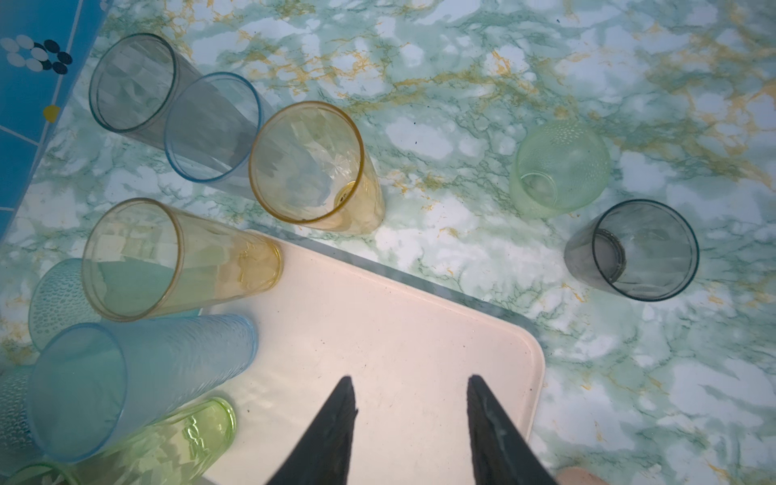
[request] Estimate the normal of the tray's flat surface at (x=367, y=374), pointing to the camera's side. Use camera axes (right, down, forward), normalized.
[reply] x=-0.19, y=-0.13, z=-0.97
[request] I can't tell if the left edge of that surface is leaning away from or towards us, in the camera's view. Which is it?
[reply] Away
